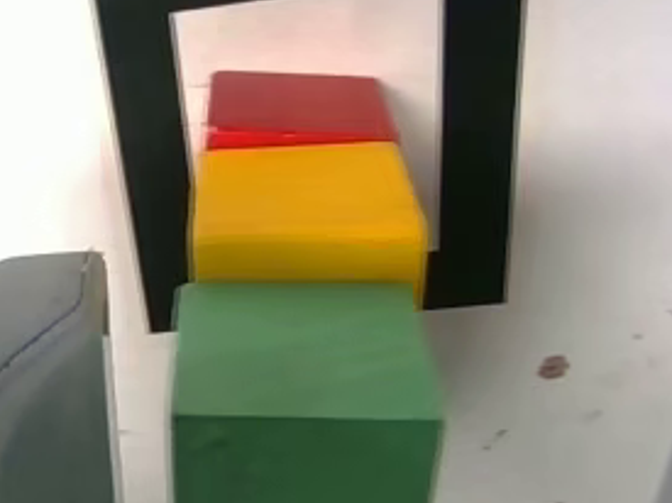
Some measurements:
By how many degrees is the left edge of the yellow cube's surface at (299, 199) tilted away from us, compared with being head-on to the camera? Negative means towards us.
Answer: -1
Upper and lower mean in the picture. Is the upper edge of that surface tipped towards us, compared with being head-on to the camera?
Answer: no
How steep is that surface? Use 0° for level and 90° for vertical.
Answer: 87°
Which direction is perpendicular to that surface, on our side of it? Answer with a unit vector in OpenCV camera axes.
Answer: [0.03, -0.86, -0.50]
